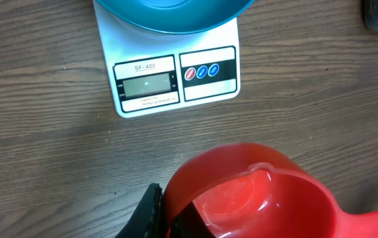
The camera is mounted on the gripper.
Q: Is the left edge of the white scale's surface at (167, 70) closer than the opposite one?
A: Yes
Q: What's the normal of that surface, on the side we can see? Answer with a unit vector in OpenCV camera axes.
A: (0.28, 0.28, -0.92)
